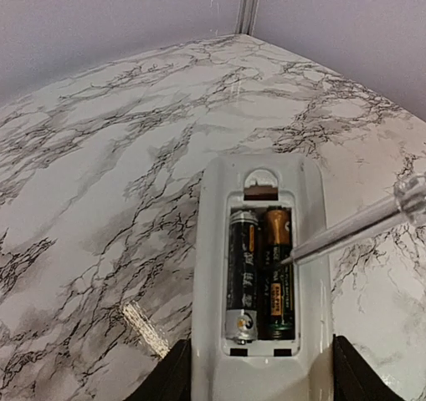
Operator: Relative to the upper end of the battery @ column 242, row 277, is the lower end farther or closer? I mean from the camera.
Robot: closer
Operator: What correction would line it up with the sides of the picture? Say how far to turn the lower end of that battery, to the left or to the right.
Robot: turn it 4° to the right
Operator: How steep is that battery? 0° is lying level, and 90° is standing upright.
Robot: 13°
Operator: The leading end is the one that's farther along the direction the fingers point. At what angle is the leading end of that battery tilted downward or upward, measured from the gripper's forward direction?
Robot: 38° upward
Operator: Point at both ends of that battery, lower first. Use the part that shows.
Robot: column 238, row 343 and column 246, row 210
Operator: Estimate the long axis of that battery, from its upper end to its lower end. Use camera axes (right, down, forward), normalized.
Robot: (-0.12, 0.87, -0.48)
